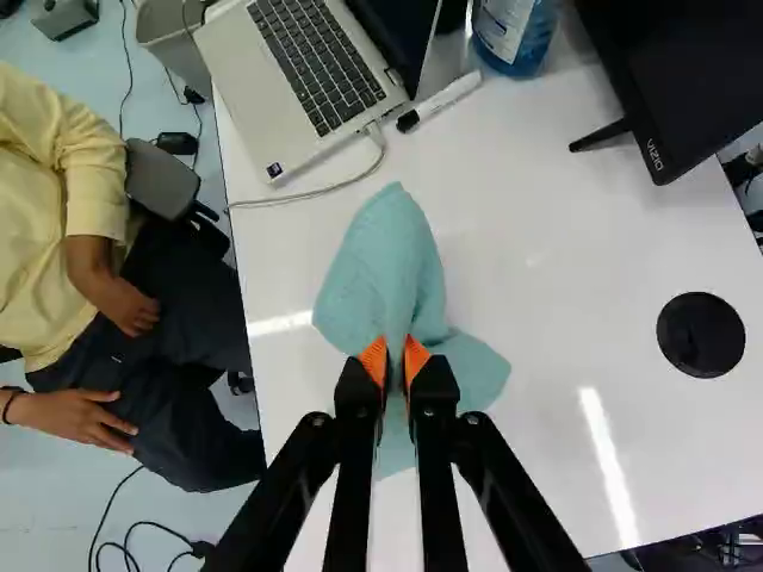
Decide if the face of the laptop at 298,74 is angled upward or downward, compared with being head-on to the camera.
up
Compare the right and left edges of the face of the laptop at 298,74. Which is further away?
left
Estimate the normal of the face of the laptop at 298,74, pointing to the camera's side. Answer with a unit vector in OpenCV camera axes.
(-0.18, -0.18, -0.97)
